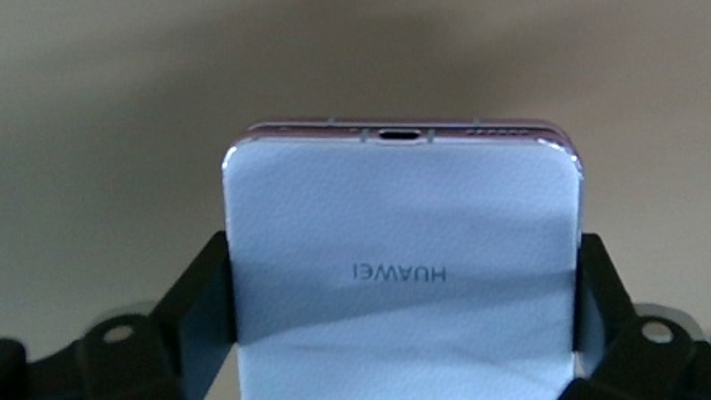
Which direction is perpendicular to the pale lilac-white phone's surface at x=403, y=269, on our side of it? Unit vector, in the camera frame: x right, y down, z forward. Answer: (-0.16, 0.43, -0.89)
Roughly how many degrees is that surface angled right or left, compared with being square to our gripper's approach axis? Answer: left by 1°
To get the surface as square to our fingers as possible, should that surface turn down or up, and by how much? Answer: turn it up by 4°
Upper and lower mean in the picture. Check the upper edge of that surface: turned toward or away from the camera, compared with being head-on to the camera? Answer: toward
